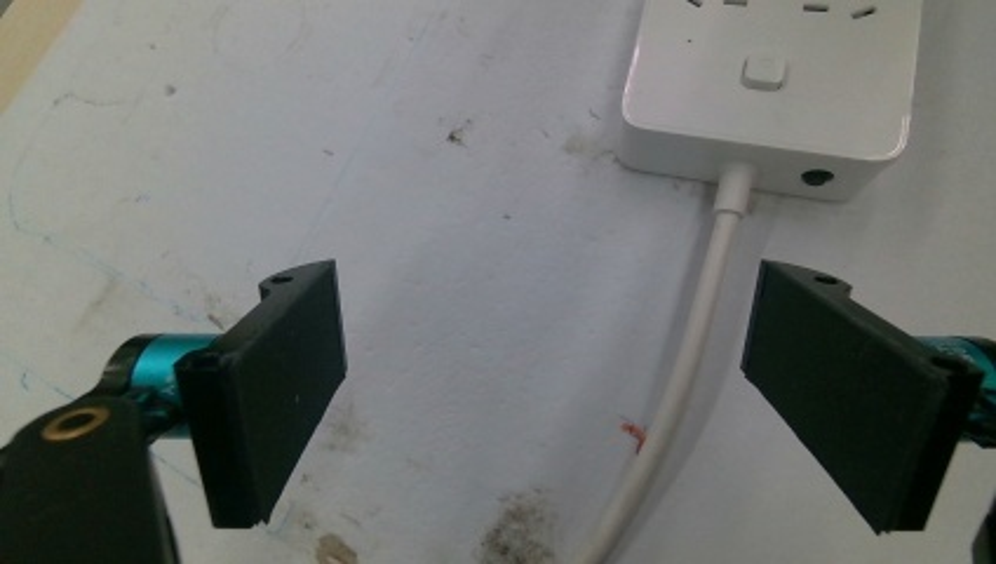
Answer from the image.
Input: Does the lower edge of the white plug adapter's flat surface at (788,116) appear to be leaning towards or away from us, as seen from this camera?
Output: Towards.
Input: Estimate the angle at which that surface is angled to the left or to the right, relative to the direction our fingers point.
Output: Left by 12°.
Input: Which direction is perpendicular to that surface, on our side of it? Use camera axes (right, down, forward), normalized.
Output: x=-0.17, y=-0.27, z=-0.95
